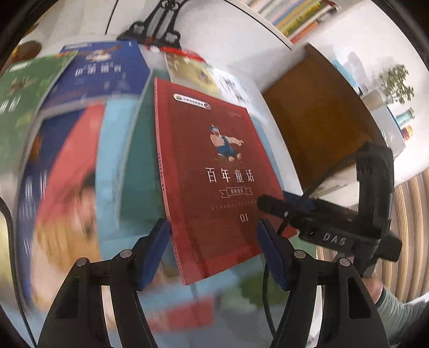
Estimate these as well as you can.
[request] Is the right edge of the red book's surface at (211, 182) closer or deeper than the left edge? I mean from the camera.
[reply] deeper
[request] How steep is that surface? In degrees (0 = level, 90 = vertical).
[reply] 7°
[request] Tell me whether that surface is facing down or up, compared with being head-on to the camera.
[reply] up
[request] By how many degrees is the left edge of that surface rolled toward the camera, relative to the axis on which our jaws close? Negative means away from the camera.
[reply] 33
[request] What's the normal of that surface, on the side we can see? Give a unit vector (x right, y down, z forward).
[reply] x=0.56, y=-0.39, z=-0.73
